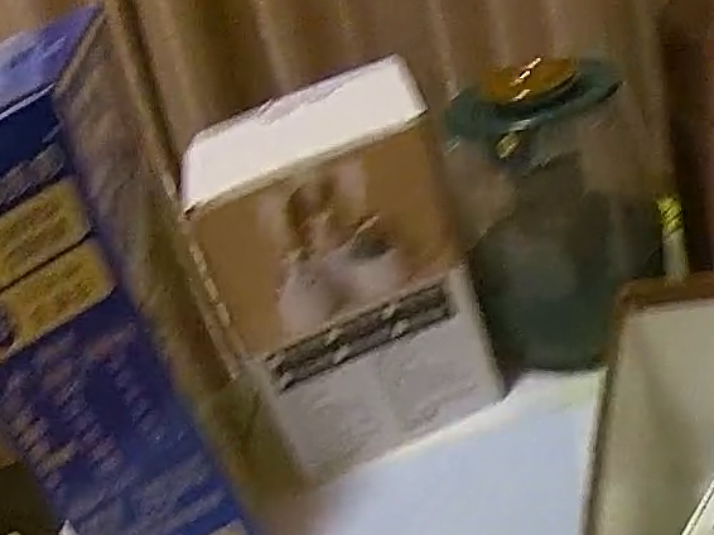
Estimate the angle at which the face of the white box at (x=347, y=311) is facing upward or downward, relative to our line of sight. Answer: 27 degrees down
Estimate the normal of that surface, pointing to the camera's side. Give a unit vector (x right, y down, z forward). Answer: (0.12, 0.41, -0.90)
